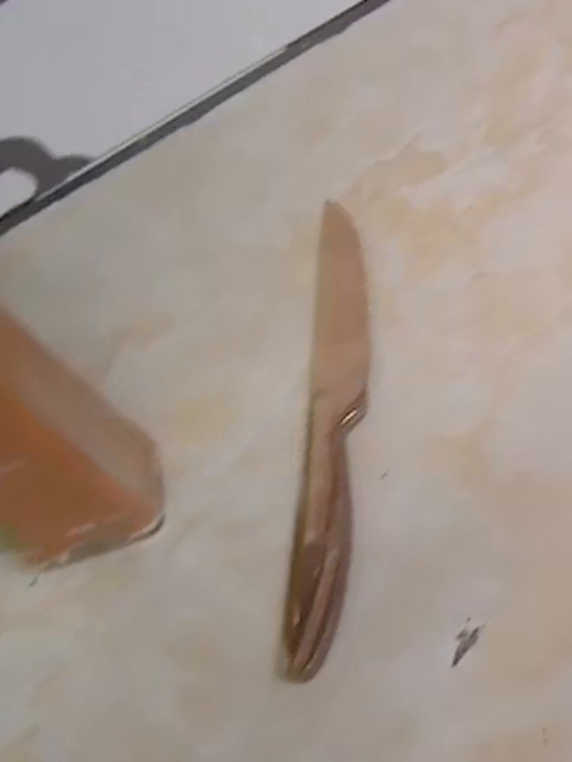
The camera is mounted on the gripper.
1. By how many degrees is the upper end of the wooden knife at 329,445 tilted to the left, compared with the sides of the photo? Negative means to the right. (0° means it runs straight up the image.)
-5
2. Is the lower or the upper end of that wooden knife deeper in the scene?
Upper
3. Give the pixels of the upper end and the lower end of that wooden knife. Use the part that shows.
350,207 and 308,681
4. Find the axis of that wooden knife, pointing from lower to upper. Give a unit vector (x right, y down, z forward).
x=0.11, y=-0.74, z=0.66
